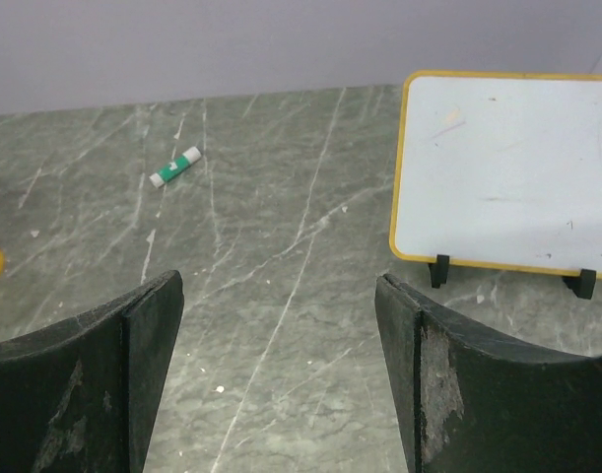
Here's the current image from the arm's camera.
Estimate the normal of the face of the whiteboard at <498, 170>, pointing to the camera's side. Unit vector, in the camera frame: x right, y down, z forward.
[-0.14, 0.02, -0.99]
